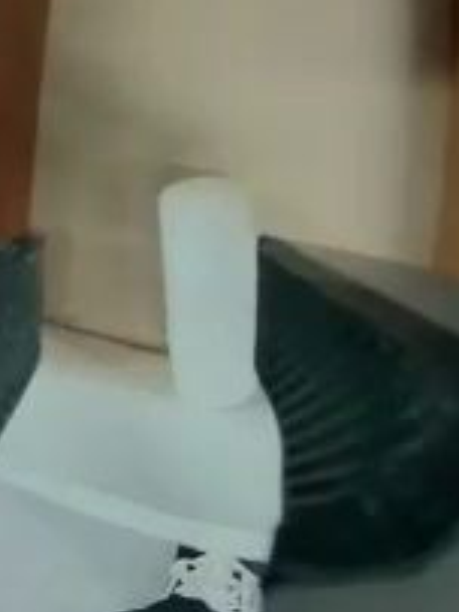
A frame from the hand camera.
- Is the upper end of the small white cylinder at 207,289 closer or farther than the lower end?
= Closer
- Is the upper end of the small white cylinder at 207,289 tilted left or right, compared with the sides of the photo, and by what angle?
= 4° left
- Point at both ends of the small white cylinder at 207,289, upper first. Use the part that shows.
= 198,178 and 215,407
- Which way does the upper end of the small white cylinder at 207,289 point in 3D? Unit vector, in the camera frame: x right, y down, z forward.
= x=-0.06, y=-0.93, z=-0.37
